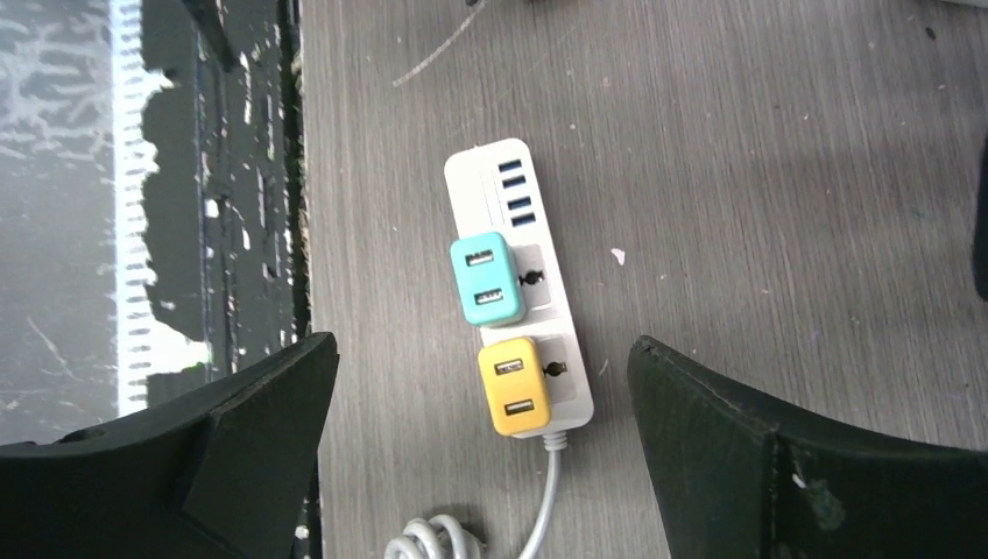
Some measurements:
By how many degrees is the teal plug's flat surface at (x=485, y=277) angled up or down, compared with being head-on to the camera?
up by 7°
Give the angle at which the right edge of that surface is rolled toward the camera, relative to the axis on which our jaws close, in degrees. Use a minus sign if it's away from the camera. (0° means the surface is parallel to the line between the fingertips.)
8
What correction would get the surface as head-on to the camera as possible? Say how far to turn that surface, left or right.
turn it right by 8°
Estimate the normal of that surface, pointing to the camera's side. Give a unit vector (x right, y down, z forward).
[-0.12, -0.12, -0.99]
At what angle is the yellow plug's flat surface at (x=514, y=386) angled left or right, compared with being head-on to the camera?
left by 2°
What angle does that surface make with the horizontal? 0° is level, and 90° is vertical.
3°
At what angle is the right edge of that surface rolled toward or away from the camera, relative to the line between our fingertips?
toward the camera by 5°
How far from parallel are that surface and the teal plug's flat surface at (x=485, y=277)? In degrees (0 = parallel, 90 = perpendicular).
2°
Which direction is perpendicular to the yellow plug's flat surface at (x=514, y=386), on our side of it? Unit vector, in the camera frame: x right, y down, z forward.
[-0.08, -0.13, -0.99]
